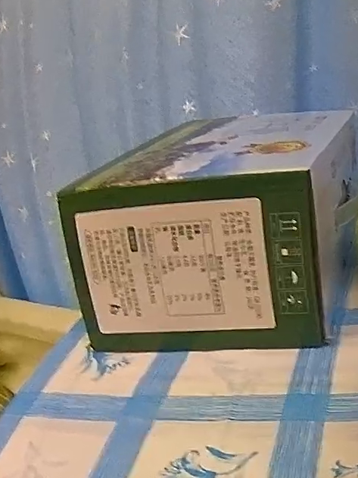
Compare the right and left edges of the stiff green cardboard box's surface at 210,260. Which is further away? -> The left edge
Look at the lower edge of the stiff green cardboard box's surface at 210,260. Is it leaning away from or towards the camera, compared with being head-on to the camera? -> Away from the camera
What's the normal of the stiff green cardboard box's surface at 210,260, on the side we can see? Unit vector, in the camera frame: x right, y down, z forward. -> (-0.37, 0.32, -0.87)
